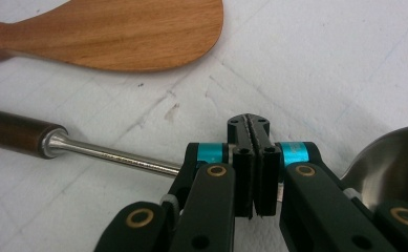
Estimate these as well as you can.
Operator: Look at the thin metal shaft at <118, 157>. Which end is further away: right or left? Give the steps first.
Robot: Ends: left <44, 139>; right <178, 171>
Axis, right to left (right, down, forward): x=-0.96, y=-0.21, z=0.17
Result: Left
